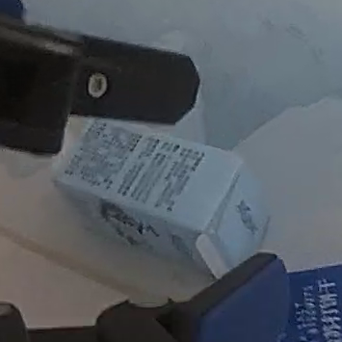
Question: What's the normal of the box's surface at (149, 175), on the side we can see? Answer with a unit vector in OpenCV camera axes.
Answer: (-0.35, -0.59, -0.73)

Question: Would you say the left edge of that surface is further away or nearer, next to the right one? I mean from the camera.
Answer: further away

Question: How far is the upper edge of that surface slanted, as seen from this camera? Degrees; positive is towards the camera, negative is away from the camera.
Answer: -39

